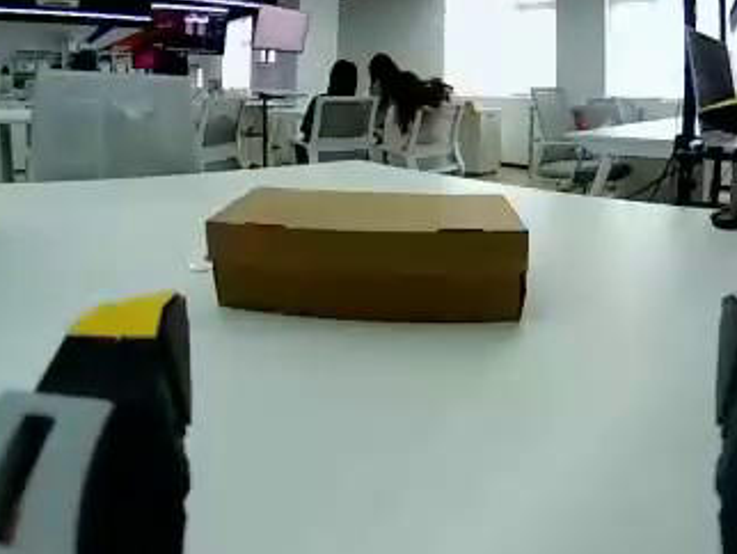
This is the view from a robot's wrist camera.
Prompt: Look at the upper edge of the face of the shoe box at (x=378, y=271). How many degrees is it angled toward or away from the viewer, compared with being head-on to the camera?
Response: Toward by 26 deg.

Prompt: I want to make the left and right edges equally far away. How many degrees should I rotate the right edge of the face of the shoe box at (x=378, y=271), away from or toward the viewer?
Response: Turn it away from the viewer by 5 deg.

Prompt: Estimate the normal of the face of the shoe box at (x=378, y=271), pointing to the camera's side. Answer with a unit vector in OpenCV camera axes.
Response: x=-0.10, y=0.45, z=-0.89

